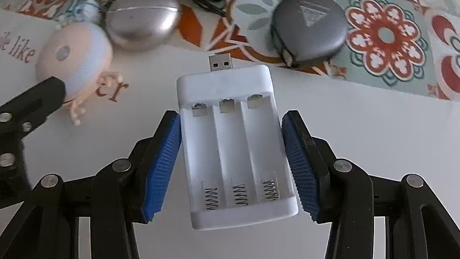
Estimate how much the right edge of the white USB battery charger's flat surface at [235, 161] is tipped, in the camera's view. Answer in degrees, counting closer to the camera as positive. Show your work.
Normal (right, down, forward): (-0.03, -0.36, -0.93)
Result: 1
